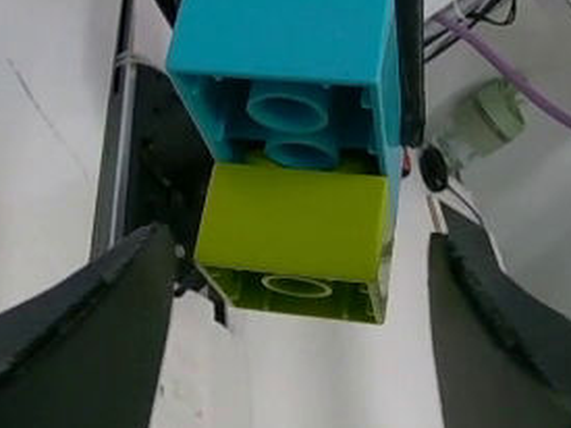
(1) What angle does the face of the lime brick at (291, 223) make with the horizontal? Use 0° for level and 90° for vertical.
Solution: 60 deg
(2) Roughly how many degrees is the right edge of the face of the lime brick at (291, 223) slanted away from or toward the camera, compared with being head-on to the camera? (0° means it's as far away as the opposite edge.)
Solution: toward by 9 deg
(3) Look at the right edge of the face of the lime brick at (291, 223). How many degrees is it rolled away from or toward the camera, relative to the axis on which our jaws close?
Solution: toward by 6 deg
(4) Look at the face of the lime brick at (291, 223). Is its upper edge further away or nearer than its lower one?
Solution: further away
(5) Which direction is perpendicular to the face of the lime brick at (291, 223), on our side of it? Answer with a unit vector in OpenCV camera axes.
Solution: [-0.15, -0.33, -0.93]
